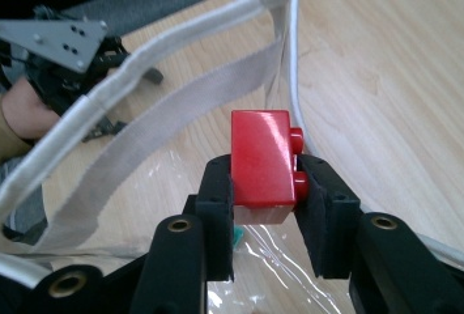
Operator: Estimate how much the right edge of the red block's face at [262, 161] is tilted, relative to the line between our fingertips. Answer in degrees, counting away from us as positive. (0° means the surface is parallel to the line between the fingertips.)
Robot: -1
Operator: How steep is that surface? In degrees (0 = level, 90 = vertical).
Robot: 6 degrees
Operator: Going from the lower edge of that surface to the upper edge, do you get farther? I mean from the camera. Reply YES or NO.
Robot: YES
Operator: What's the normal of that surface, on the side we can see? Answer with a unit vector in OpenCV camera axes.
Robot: (-0.05, -0.37, -0.93)
